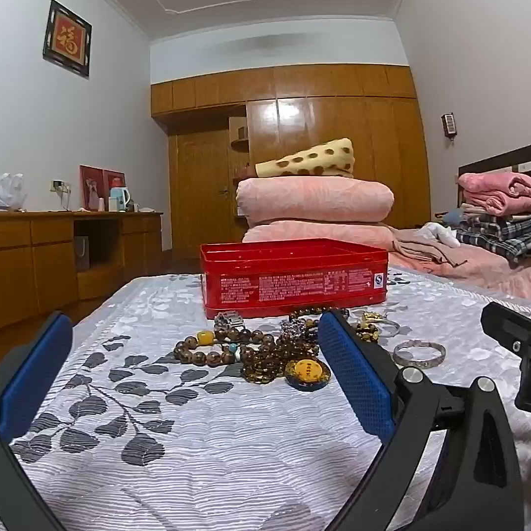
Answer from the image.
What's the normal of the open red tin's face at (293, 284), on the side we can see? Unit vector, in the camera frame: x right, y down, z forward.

(0.23, 0.14, -0.96)

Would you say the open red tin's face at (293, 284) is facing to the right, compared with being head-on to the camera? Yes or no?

Yes

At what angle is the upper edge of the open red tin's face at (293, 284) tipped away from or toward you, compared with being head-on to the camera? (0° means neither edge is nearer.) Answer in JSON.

{"direction": "toward", "degrees": 12}

